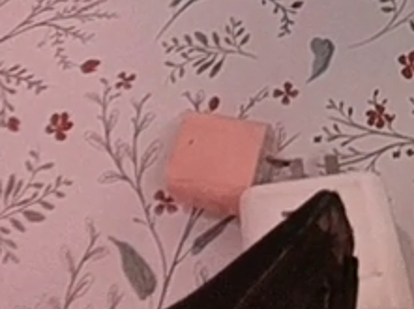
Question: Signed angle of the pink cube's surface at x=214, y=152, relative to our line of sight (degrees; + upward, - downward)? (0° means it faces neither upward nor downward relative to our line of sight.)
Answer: 28

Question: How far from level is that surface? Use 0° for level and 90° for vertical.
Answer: 1°

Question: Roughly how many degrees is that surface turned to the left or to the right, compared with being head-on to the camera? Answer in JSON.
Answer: {"direction": "left", "degrees": 18}

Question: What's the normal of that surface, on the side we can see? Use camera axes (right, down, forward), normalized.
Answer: (-0.29, -0.44, -0.85)

